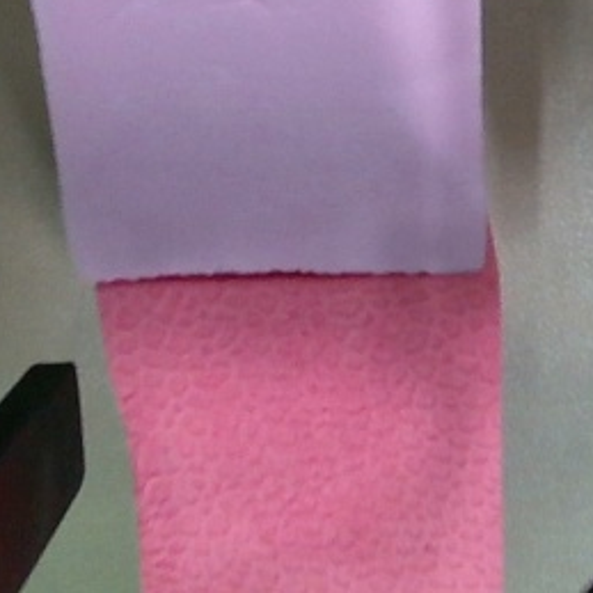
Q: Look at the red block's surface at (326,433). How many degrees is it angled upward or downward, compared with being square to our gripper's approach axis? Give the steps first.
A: Normal (right, down, forward): (-0.11, 0.50, -0.86)
Fingers: (0.10, -0.38, 0.92)
Result: Downward by 8 degrees
